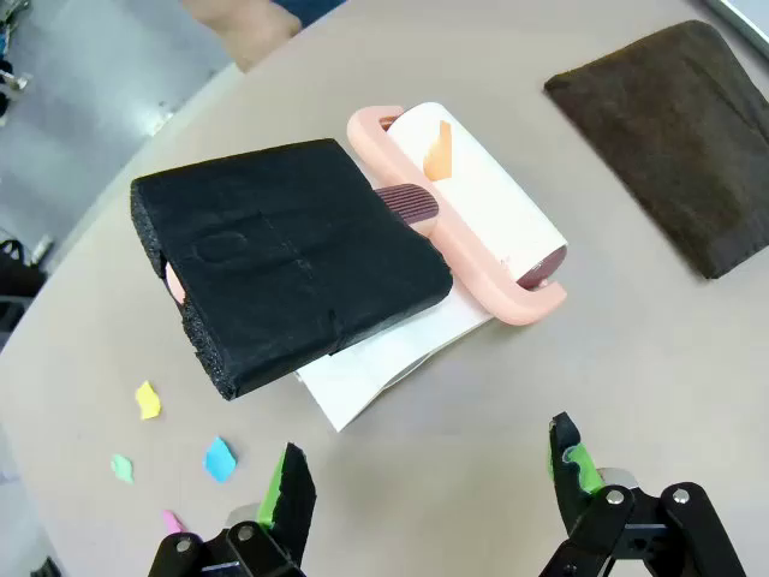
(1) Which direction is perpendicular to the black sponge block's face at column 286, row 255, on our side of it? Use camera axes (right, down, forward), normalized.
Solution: (0.39, -0.52, -0.76)
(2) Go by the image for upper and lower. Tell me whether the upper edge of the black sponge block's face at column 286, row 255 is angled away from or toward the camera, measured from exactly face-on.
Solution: away from the camera
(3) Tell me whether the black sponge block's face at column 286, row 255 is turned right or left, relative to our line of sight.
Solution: right
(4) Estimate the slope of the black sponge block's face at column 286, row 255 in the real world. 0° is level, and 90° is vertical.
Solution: 40°
